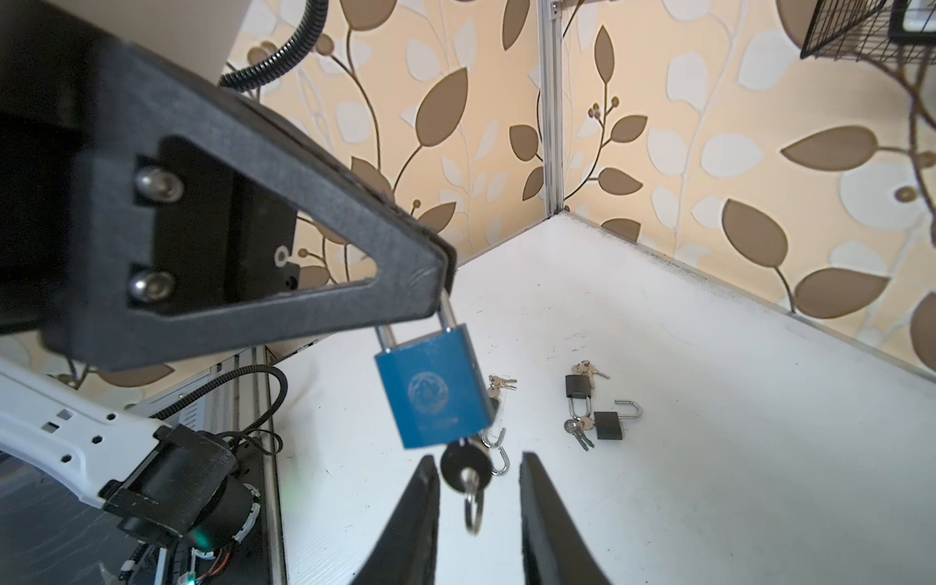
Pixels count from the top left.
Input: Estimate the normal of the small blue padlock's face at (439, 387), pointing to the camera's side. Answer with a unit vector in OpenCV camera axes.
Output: (-0.09, 0.09, -0.99)
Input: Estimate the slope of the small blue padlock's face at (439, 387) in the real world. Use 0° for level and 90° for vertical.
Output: 56 degrees
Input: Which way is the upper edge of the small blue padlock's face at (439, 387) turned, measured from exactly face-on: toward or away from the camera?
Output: toward
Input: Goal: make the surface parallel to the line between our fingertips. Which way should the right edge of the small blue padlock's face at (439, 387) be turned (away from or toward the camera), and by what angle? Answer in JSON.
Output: {"turn": "away", "degrees": 4}
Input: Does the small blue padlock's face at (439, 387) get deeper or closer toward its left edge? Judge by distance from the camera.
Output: deeper
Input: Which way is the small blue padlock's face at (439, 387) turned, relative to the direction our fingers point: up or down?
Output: up
